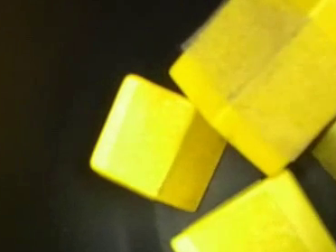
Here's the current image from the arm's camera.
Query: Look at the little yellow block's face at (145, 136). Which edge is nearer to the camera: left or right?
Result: right
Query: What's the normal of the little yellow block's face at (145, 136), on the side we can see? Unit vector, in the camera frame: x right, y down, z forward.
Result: [-0.11, -0.02, -0.99]
